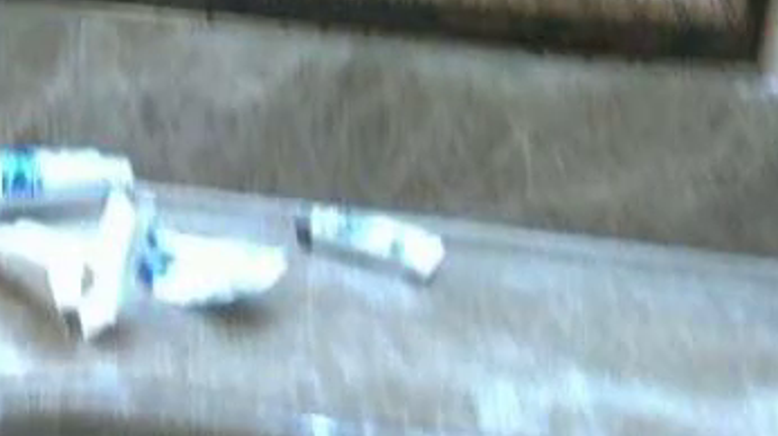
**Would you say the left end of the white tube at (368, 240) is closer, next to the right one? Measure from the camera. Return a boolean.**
False

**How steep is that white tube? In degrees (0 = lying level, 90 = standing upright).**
25°.

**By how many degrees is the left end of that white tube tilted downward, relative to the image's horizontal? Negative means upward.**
-13

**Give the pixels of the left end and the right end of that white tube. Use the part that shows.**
(295, 223) and (443, 258)

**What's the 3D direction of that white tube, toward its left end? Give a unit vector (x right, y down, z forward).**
(-0.94, -0.16, 0.31)

